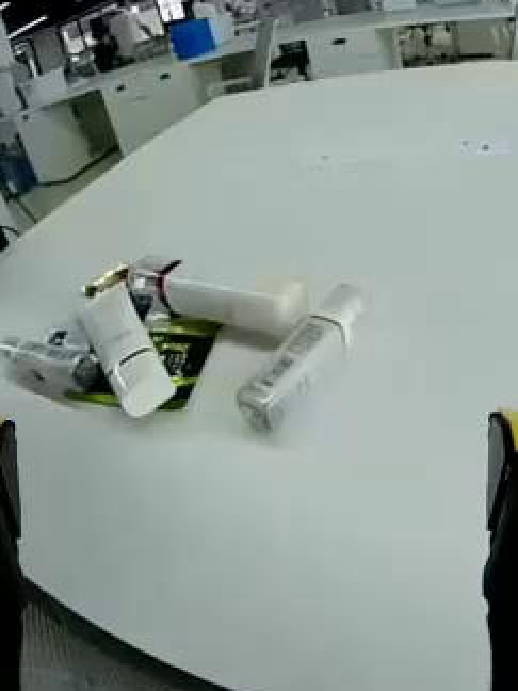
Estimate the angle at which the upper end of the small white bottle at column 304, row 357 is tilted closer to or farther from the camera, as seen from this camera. 32° farther from the camera
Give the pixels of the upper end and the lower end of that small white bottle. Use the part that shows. column 359, row 291 and column 246, row 421
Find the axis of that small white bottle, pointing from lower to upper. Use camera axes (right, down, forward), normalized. [0.62, -0.63, 0.47]
